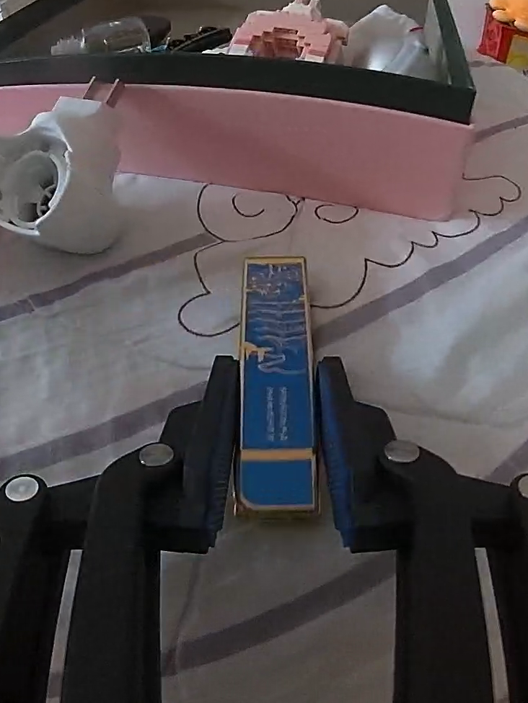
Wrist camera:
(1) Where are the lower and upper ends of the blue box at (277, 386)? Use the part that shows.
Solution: (276, 514) and (277, 257)
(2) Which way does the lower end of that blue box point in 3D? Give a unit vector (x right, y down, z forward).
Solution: [-0.02, 0.82, -0.56]
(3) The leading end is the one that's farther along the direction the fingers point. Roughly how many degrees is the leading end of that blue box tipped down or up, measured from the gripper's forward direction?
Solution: Up by 29 deg
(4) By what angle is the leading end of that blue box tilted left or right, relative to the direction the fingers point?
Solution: 0 deg
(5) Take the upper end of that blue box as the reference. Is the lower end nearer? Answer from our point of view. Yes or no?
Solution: Yes
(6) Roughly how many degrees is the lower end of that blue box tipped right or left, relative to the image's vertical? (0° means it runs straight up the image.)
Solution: 0 deg
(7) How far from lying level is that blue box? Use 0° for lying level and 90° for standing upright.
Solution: 4 deg
